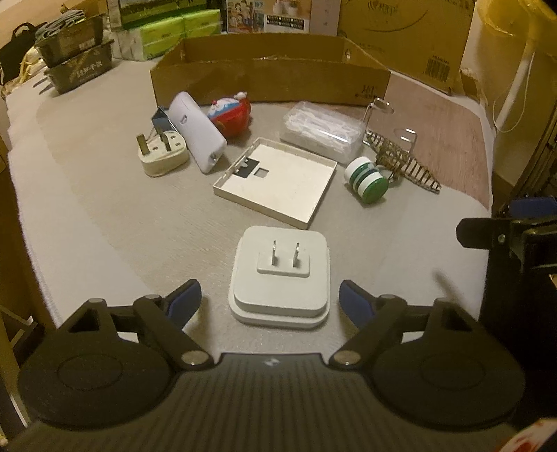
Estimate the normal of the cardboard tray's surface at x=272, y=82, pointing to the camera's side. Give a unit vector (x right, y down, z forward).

(0.10, 0.81, -0.58)

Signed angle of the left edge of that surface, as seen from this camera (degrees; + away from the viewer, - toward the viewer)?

-6

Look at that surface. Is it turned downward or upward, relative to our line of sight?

Down

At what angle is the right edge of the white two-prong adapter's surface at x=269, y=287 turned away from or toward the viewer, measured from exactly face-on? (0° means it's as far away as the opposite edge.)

Away by 2 deg

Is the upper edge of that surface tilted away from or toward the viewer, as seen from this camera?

Away

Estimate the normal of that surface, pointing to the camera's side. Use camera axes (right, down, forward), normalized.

(0.05, -0.57, -0.82)

